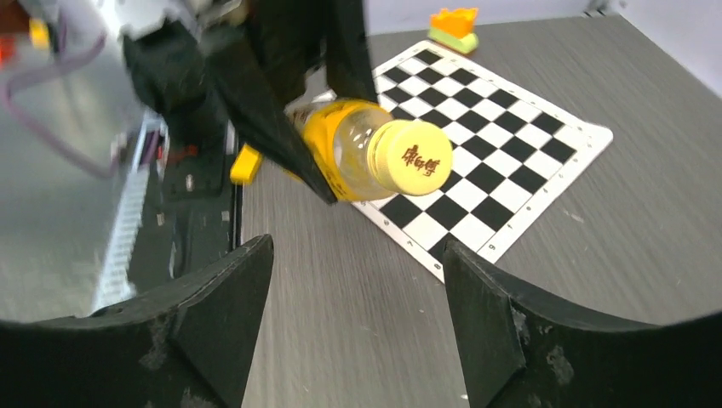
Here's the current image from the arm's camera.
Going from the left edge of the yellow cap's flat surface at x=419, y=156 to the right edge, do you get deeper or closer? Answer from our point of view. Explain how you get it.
Normal (right, down, forward): x=0.29, y=0.26, z=-0.92
Result: Deeper.
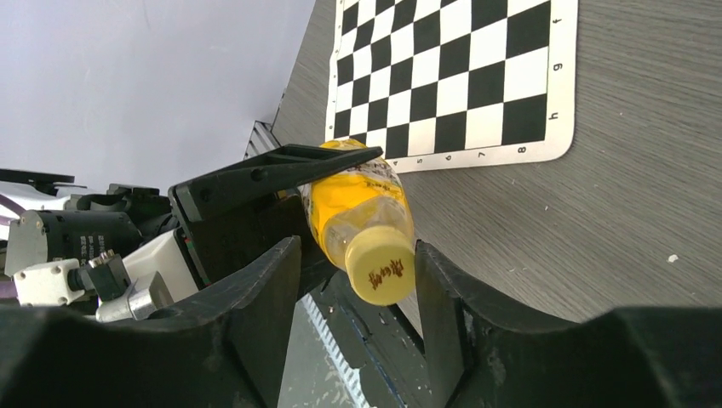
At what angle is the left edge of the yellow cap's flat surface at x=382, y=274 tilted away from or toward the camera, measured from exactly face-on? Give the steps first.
Normal (right, down, forward): x=0.05, y=0.29, z=-0.96
Result: 7 degrees toward.
